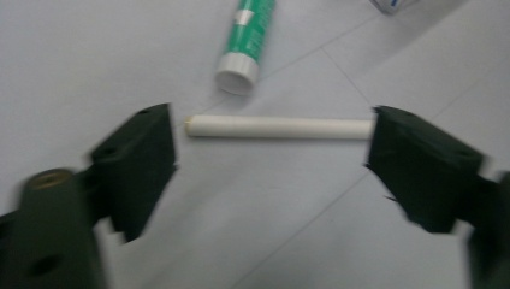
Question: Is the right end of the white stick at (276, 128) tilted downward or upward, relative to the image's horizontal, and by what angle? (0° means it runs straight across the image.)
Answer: downward by 1°

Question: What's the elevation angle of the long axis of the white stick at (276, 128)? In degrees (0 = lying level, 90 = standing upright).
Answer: 0°

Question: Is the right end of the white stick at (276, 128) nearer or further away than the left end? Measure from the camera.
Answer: further away

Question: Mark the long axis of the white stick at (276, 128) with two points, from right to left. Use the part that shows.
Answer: (373, 130) and (185, 125)

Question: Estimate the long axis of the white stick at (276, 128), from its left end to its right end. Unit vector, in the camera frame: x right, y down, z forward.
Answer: x=0.99, y=0.01, z=0.16

